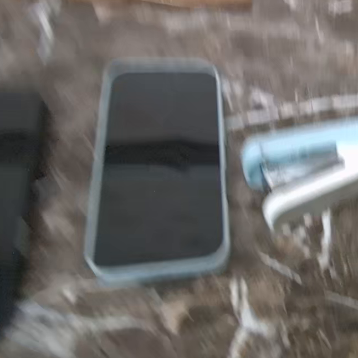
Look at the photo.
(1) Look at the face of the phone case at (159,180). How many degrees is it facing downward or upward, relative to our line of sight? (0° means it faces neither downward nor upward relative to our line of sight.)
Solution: 35 deg up
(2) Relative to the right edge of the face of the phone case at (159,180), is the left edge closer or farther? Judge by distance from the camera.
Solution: farther
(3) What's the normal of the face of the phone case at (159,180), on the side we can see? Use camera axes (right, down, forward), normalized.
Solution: (-0.17, -0.56, -0.81)
